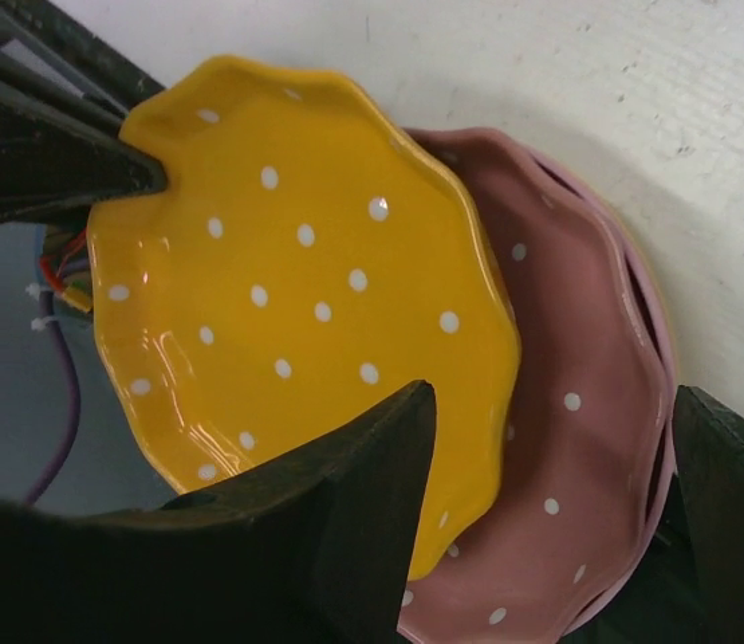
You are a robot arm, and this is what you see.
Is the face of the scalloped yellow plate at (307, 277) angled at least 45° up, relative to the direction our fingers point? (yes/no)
No.
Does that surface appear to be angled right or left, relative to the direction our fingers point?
Left.
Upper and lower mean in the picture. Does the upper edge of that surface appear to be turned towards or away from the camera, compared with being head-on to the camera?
Towards.
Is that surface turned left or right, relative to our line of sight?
Left.
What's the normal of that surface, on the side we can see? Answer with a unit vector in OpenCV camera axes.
x=-0.62, y=0.23, z=-0.75
